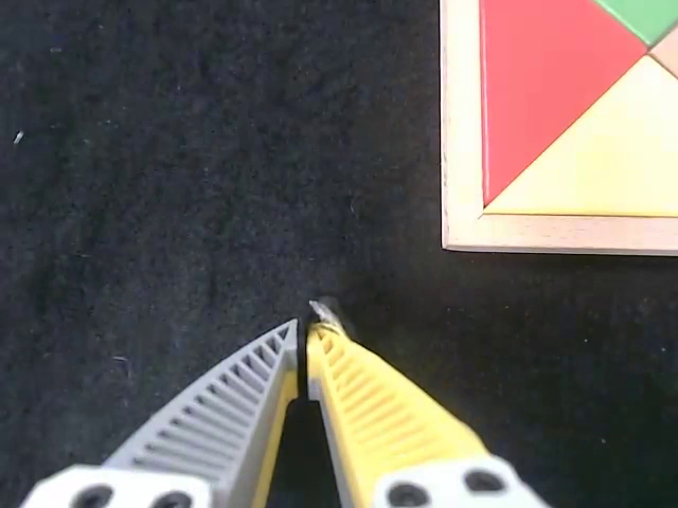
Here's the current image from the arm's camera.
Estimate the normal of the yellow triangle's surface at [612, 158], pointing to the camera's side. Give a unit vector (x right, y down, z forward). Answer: [-0.01, -0.10, -1.00]
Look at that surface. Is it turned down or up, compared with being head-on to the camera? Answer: Up
